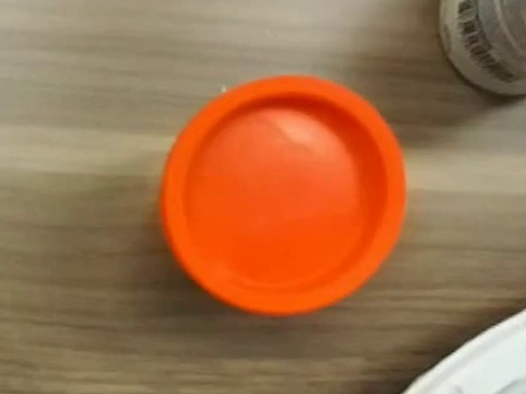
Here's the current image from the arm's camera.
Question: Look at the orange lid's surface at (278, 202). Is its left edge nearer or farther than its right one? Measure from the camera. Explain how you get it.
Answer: Normal (right, down, forward): x=0.26, y=-0.04, z=-0.97
Result: Nearer.

